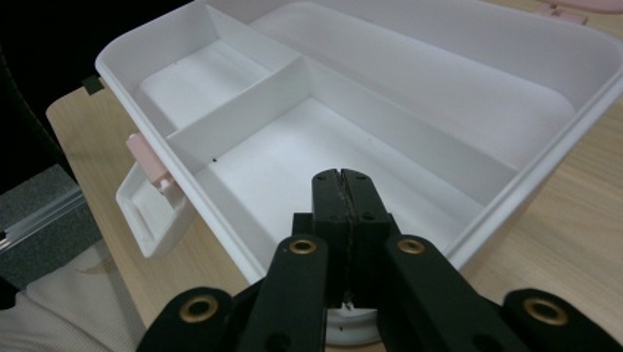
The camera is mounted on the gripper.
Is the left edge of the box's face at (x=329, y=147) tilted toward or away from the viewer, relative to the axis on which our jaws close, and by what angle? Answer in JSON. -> {"direction": "away", "degrees": 11}
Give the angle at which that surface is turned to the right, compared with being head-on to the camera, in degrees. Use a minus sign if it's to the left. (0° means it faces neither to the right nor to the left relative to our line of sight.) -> -10
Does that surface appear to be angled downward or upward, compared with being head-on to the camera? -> Up
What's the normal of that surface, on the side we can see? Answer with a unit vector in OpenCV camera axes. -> [-0.17, -0.60, -0.78]
